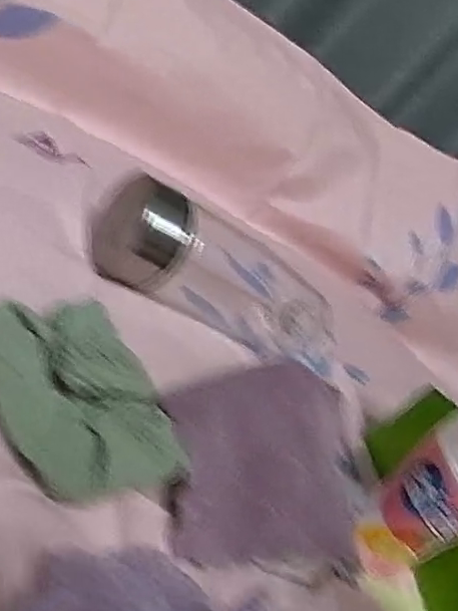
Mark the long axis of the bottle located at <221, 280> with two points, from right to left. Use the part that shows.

<340, 357> and <97, 212>

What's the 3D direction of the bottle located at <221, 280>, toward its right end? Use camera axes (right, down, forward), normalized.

x=0.62, y=0.34, z=0.71

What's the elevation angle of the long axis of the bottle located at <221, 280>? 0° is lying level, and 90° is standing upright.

5°

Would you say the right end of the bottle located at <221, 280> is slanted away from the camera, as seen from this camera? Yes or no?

yes

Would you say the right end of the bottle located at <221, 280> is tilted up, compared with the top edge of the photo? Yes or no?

no

